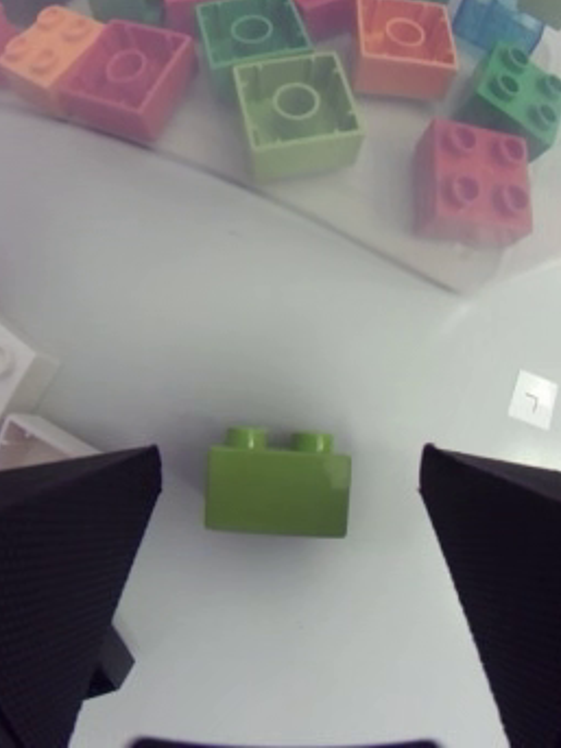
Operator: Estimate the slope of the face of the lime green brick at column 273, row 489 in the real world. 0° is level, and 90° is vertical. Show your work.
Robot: Normal (right, down, forward): [0.02, -0.09, -1.00]
Up: [0.02, -0.10, -0.99]
Result: 1 degree
